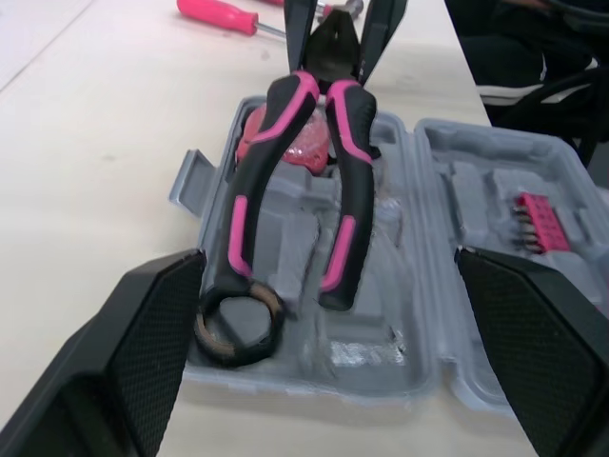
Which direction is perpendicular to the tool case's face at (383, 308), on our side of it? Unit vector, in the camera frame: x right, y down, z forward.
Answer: x=0.09, y=-0.57, z=-0.82
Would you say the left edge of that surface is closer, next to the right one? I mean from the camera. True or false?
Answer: true
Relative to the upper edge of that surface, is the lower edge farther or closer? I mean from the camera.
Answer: closer
